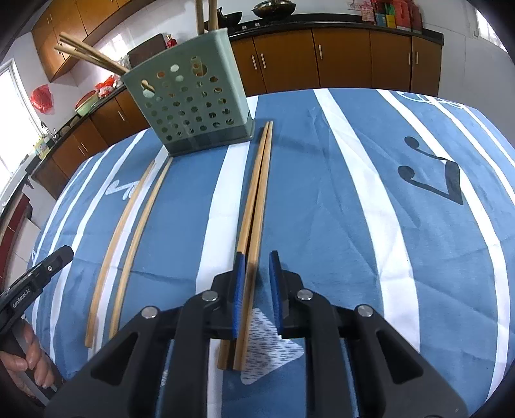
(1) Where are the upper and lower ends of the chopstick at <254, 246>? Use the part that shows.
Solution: <270, 121> and <238, 370>
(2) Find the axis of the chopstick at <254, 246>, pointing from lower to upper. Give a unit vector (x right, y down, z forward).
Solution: (0.11, -0.82, 0.57)
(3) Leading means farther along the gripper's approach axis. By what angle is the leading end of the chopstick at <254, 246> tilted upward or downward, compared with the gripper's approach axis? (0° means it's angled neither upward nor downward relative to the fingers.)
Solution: 41 degrees up
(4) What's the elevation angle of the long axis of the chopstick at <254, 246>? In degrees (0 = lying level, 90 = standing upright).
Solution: 1 degree
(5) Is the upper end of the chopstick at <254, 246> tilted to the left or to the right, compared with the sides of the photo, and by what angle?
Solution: 7 degrees right
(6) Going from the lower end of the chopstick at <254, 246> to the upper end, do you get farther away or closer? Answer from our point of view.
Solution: farther away
